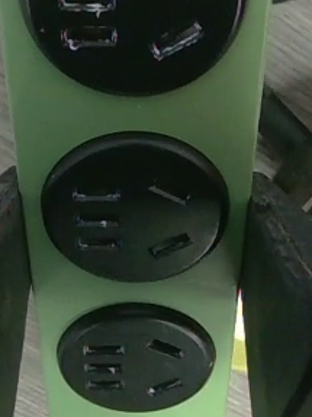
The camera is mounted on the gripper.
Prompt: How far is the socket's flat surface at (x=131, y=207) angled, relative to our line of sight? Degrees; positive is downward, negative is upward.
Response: 31

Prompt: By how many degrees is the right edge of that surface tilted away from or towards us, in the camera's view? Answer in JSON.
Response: {"direction": "none", "degrees": 0}

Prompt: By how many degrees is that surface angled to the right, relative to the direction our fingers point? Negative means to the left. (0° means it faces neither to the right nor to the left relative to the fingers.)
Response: 1

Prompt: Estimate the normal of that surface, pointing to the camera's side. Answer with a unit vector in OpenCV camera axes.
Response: [0.04, 0.52, -0.85]

